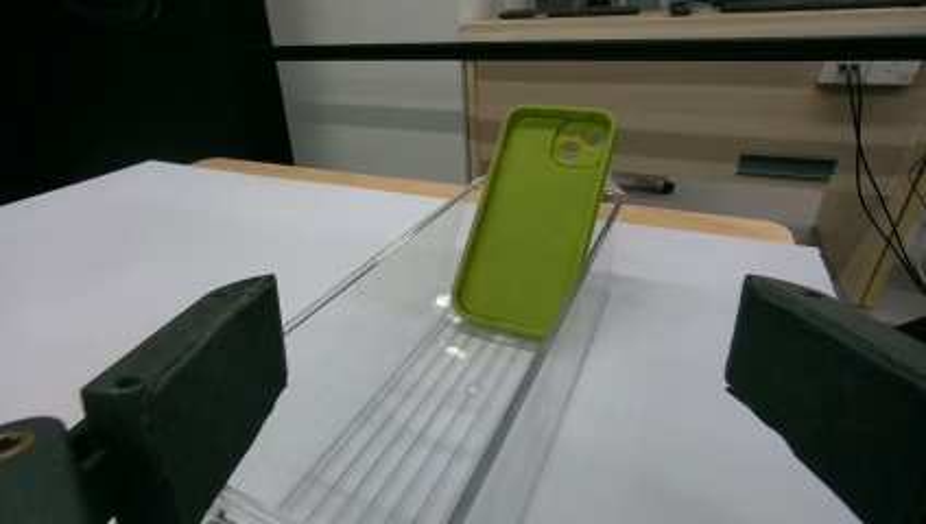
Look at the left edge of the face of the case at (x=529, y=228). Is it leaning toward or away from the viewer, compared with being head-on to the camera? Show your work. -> Normal (right, down, forward): x=-0.30, y=-0.31, z=-0.90
Result: Away
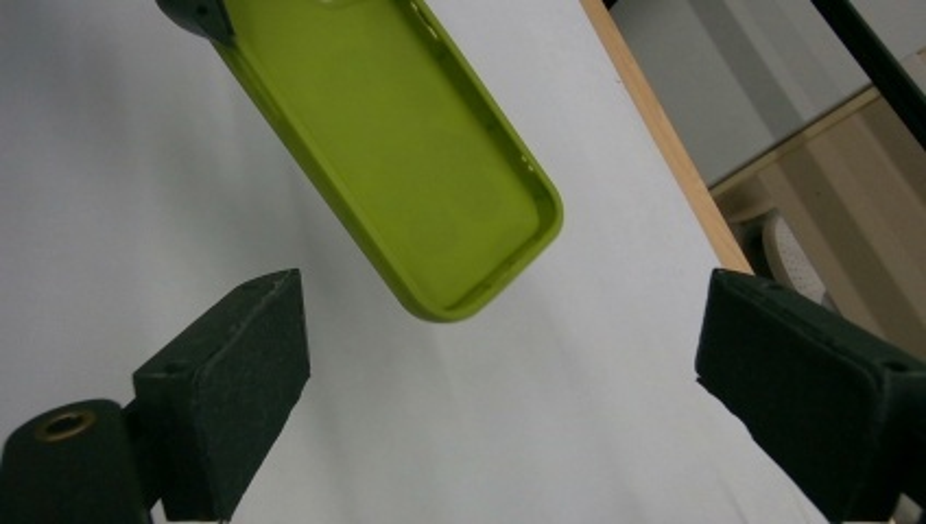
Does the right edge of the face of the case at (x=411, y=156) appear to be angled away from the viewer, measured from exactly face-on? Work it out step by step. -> Normal (right, down, forward): x=0.43, y=-0.24, z=-0.87
Result: Yes
